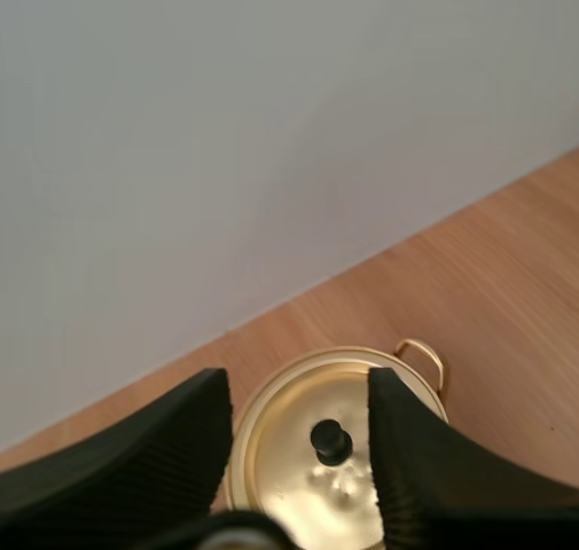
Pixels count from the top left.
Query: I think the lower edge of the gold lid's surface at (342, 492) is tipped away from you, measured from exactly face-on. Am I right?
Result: Nope.
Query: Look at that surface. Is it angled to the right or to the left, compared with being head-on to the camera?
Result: To the left.
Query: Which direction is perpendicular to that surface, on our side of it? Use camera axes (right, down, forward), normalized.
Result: (-0.34, -0.63, -0.70)
